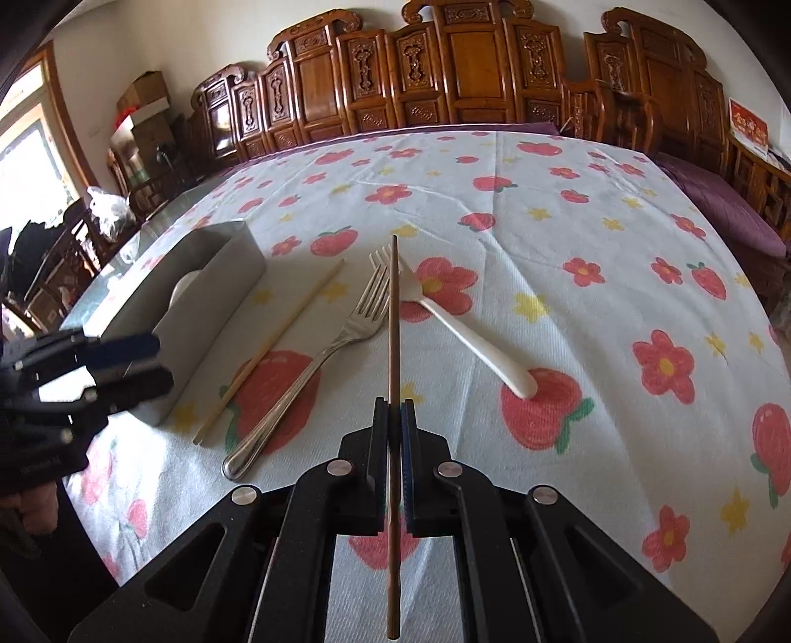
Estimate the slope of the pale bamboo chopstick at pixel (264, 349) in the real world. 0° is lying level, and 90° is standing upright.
0°.

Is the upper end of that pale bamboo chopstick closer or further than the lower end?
Further.

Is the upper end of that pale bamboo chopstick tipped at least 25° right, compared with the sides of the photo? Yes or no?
Yes.

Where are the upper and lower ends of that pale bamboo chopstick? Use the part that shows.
(343, 259) and (193, 443)

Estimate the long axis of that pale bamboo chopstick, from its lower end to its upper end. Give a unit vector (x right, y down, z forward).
x=0.48, y=-0.71, z=0.52

